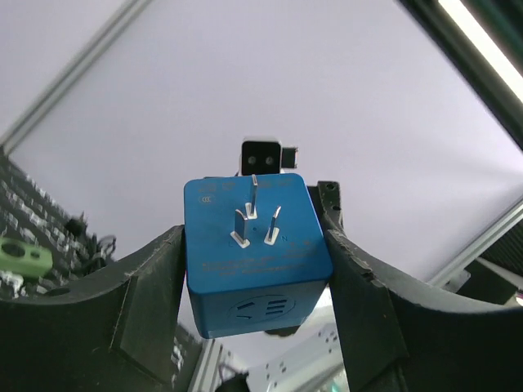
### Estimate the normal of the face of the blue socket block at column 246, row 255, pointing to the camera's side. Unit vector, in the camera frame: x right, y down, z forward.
[0.09, -0.63, -0.77]

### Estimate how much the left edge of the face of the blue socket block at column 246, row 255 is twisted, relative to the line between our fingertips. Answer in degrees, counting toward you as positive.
5

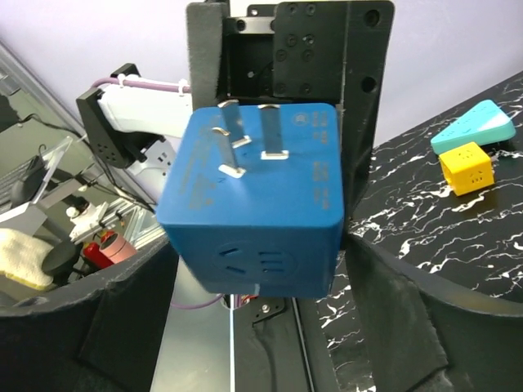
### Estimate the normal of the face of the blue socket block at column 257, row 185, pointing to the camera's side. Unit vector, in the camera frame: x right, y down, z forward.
[-0.11, -0.62, -0.78]

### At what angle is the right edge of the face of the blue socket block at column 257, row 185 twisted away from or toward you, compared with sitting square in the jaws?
5 deg toward me

